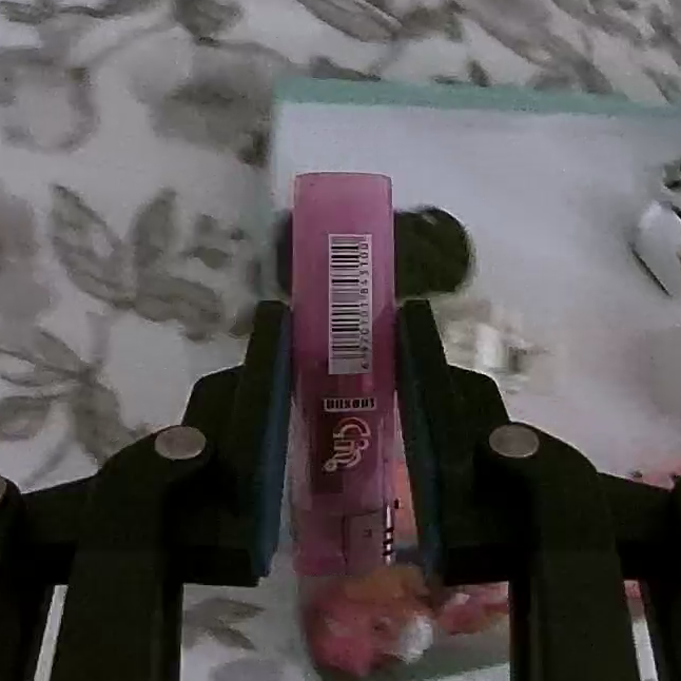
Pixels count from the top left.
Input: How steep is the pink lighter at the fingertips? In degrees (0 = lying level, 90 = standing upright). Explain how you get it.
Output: Ends: lower [337, 576]; upper [349, 173]
Axis, upper to lower (right, down, forward): (-0.03, 1.00, -0.01)
Up: (0.20, -0.18, -0.96)
Result: 10°
